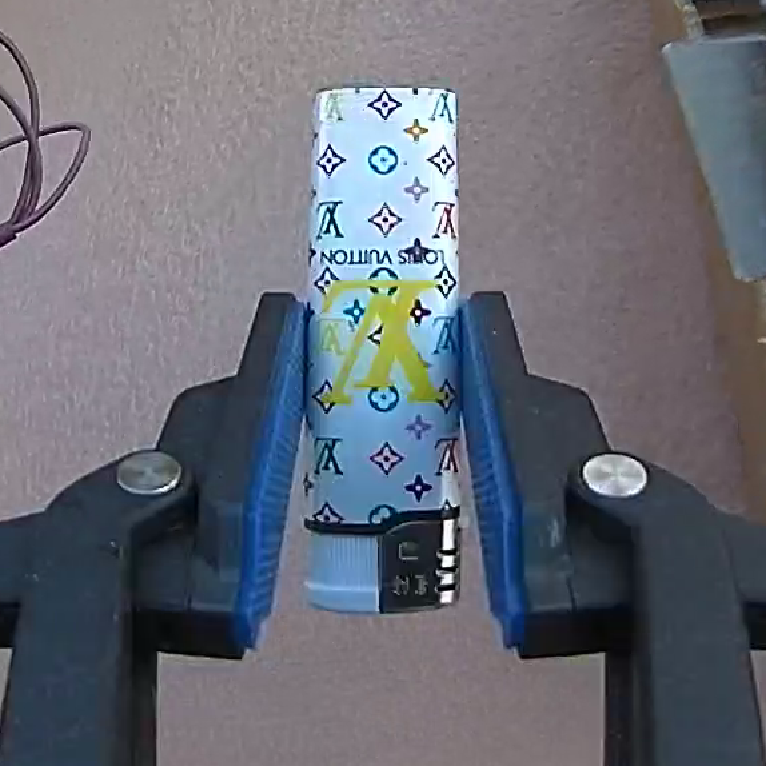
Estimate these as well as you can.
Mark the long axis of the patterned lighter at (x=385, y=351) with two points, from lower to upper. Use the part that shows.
(x=394, y=612) and (x=376, y=86)
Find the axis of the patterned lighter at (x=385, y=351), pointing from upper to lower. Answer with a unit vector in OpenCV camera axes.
x=0.03, y=1.00, z=0.02
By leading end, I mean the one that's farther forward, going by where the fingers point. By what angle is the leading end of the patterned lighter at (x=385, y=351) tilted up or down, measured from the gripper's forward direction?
up by 57°
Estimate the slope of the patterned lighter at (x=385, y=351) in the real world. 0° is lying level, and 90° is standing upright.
11°
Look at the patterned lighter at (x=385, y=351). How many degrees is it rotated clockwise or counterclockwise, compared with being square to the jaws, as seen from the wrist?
counterclockwise by 2°
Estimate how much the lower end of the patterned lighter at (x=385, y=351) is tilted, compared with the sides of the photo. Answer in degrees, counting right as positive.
2
